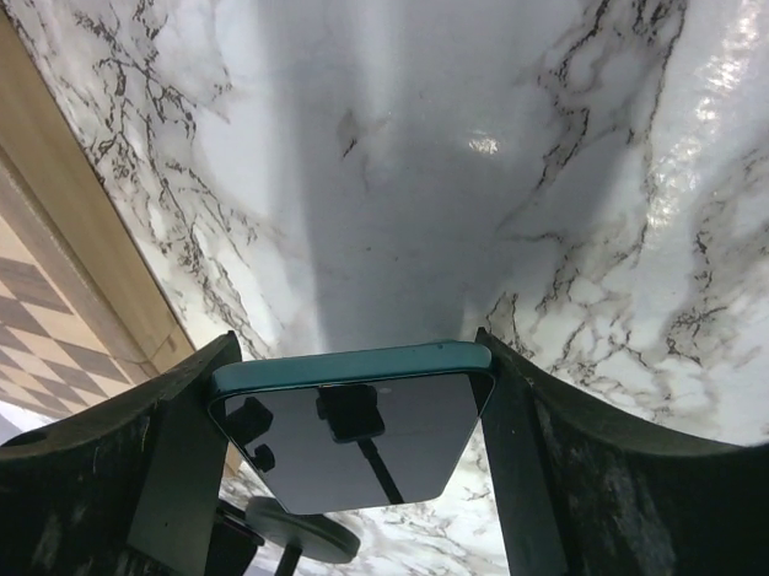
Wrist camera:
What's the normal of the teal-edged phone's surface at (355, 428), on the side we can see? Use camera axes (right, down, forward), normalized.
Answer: (0.09, 0.79, -0.61)
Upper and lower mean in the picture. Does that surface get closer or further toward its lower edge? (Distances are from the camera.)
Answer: further
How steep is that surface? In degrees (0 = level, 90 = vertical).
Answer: 23°
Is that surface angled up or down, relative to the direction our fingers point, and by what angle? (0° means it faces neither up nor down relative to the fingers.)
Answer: 2° down
